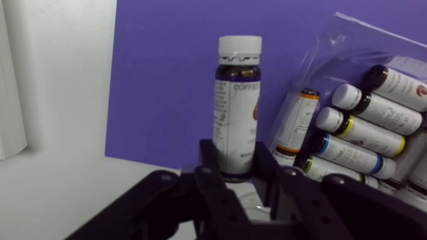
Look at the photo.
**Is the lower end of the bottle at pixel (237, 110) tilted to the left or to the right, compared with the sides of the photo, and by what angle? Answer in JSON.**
{"direction": "left", "degrees": 3}

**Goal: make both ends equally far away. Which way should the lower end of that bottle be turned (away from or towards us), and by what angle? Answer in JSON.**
{"turn": "towards", "degrees": 13}

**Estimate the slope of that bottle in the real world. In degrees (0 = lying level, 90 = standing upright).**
3°

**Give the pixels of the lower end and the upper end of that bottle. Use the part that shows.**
(234, 181) and (241, 35)

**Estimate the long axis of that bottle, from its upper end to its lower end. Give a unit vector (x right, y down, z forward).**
[-0.02, 0.97, 0.25]

